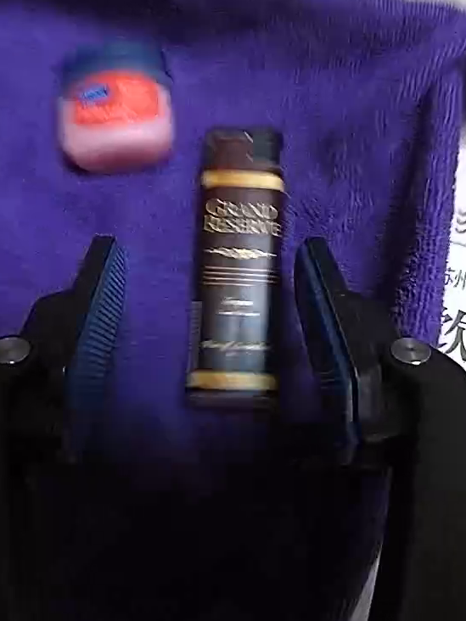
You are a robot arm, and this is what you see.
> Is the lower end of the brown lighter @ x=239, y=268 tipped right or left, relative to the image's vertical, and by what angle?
Left by 3°.
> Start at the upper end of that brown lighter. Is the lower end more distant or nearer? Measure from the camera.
Nearer.
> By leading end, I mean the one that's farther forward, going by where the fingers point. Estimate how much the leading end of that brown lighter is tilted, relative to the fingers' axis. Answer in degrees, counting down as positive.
-45
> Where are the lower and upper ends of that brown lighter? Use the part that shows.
x=231, y=408 and x=244, y=127
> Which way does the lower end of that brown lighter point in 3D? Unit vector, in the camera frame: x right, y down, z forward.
x=-0.05, y=0.98, z=-0.17
